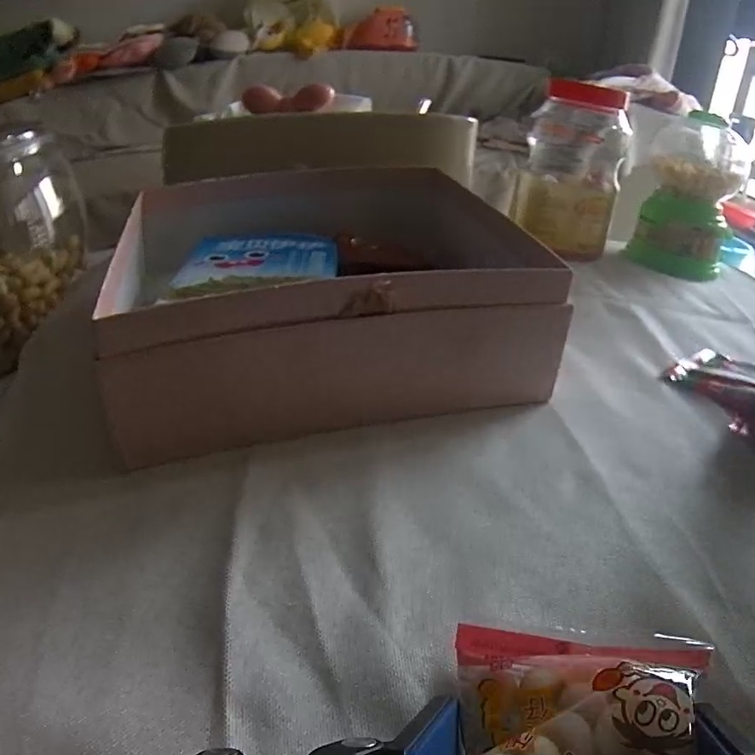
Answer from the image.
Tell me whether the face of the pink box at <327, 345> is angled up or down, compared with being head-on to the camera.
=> down
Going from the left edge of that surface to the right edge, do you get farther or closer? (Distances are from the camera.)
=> farther
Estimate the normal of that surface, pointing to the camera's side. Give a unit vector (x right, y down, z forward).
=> (0.25, 0.43, -0.87)
